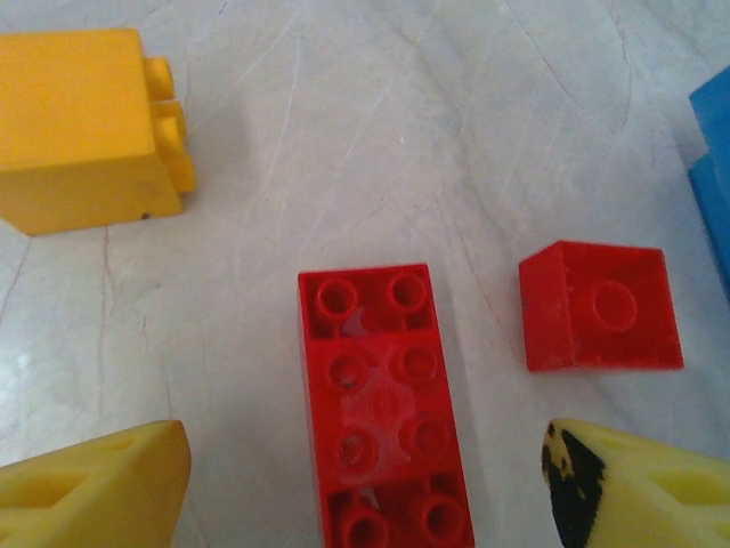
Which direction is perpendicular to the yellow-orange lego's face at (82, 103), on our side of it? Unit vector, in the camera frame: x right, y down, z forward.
x=0.19, y=-0.26, z=-0.95

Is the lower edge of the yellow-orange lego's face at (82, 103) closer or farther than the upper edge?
Closer

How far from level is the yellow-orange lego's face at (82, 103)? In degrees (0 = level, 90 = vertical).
1 degree

